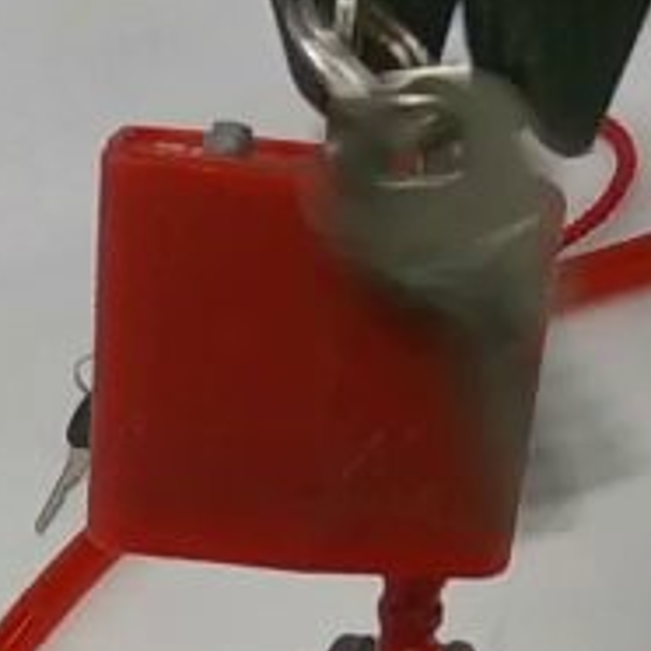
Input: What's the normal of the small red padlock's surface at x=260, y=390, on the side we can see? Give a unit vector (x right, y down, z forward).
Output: (0.00, 0.18, -0.98)
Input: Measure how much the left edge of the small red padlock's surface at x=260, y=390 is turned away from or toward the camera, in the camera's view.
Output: 3° away.
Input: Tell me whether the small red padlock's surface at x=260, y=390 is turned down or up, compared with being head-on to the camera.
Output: Down.
